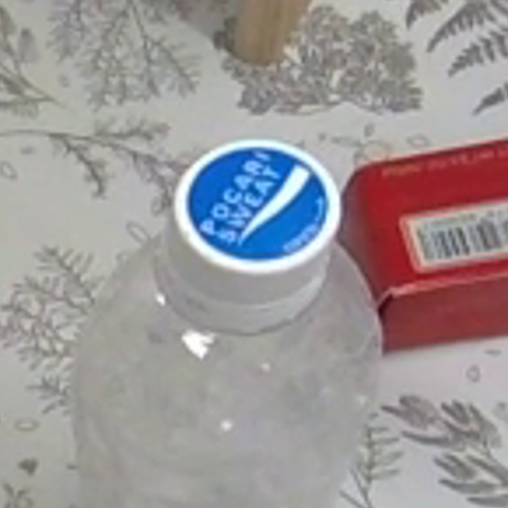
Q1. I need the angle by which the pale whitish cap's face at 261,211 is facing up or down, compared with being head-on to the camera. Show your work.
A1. Normal (right, down, forward): [0.15, -0.43, -0.89]
Result: Up by 28 deg

